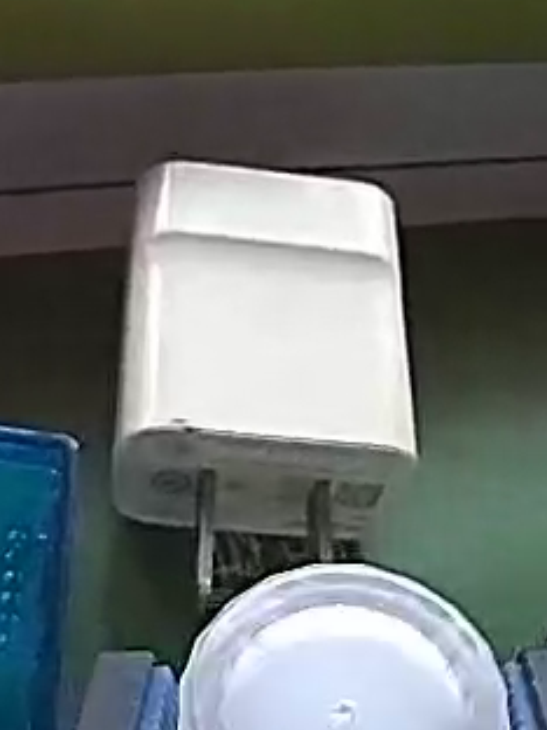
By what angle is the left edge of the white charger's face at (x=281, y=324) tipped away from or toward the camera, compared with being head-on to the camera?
16° toward
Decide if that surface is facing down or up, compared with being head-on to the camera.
up
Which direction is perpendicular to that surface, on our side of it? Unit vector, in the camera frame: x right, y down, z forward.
(0.21, -0.58, -0.79)
